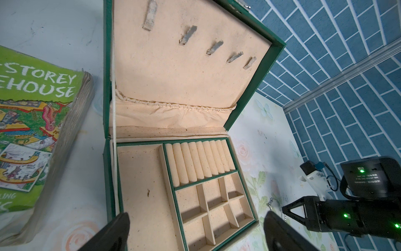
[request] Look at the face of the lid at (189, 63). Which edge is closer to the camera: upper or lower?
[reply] upper
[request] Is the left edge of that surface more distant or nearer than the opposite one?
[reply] nearer
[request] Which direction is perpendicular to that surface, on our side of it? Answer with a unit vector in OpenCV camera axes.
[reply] [0.45, 0.68, -0.59]
